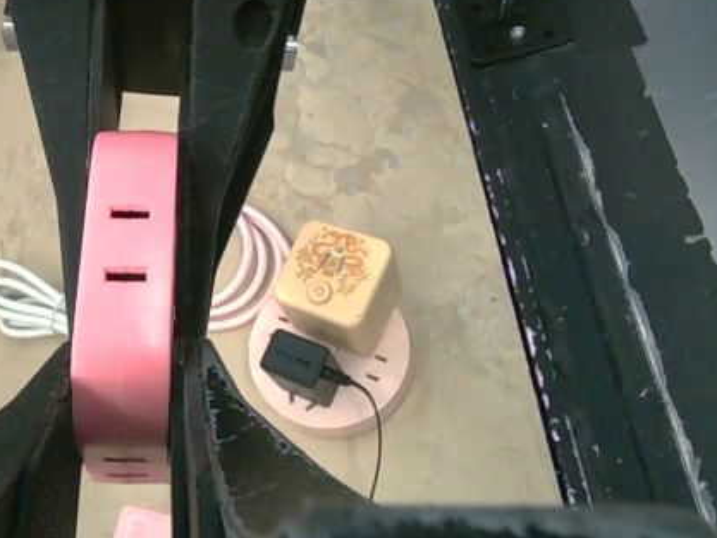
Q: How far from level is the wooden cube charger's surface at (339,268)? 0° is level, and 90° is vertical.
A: 1 deg.
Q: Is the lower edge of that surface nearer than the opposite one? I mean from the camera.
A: Yes.
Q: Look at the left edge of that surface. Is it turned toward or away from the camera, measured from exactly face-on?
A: Away from the camera.
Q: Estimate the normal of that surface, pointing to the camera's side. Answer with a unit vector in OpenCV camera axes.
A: x=-0.16, y=-0.37, z=-0.92
